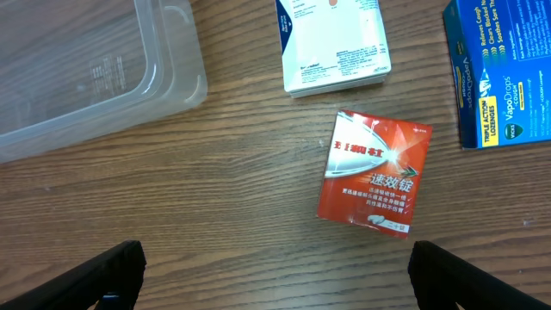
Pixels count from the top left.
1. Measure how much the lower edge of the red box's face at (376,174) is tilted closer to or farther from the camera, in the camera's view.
5 degrees farther from the camera
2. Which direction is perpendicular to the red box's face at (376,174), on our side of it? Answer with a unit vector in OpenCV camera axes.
(-0.23, 0.02, -0.97)
